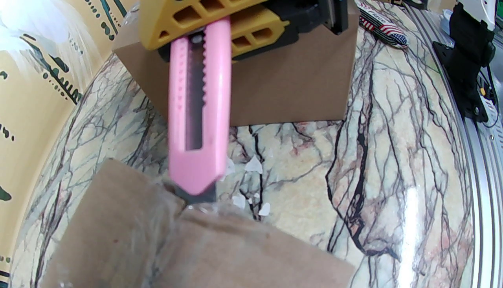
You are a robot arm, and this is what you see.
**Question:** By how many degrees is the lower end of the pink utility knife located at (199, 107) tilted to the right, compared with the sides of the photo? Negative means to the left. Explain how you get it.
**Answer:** Ends: lower (197, 203); upper (205, 15)
Result: -3

